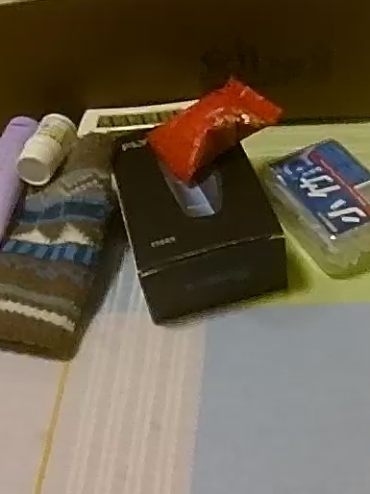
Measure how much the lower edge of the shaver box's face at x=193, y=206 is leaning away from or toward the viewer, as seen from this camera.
49 degrees toward the viewer.
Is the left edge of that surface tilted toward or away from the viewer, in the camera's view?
Away from the viewer.
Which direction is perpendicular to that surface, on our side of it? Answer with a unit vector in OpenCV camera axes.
[-0.16, -0.70, -0.69]
